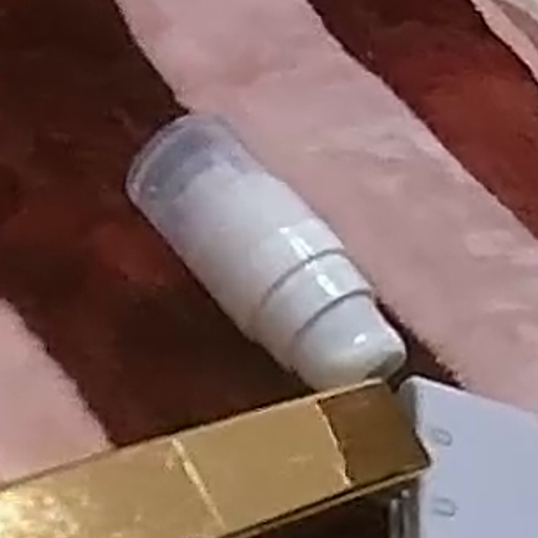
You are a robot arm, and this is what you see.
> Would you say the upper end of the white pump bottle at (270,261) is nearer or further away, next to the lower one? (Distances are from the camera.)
further away
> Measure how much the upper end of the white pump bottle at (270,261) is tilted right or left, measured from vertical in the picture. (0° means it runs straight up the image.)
39 degrees left
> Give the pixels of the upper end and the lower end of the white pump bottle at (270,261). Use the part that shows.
(160,131) and (376,394)
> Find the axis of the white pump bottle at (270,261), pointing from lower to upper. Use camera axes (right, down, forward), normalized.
[-0.59, -0.72, 0.36]
